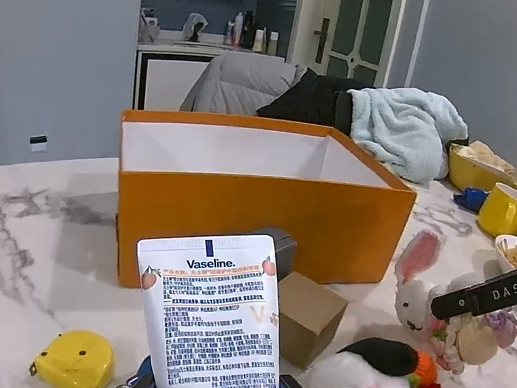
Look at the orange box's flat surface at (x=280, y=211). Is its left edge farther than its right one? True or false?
false

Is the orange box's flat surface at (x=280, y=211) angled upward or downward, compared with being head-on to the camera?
down

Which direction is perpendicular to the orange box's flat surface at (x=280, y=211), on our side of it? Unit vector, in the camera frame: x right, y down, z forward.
[0.27, 0.44, -0.86]

